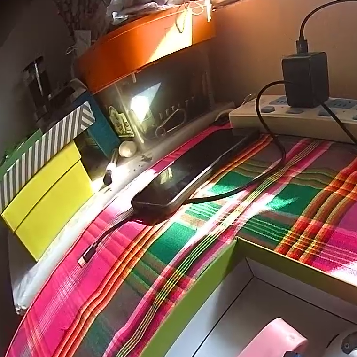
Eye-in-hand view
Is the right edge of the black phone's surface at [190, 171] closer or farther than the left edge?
Closer.
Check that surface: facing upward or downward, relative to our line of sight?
Up.
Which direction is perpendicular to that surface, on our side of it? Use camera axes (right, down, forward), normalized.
x=-0.40, y=-0.83, z=-0.39
